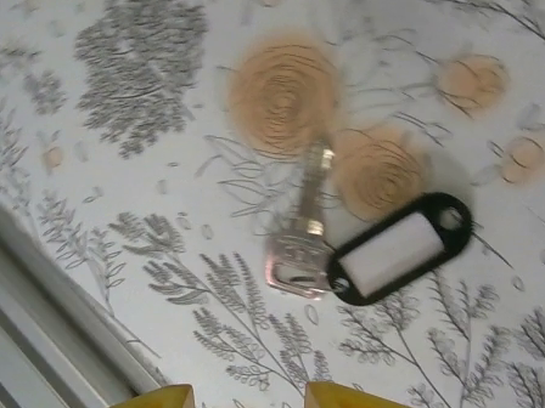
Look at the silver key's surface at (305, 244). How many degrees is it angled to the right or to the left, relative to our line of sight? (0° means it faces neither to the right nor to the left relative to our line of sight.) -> Left by 17°.
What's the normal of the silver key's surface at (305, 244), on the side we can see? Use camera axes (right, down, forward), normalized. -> x=-0.36, y=0.00, z=-0.93
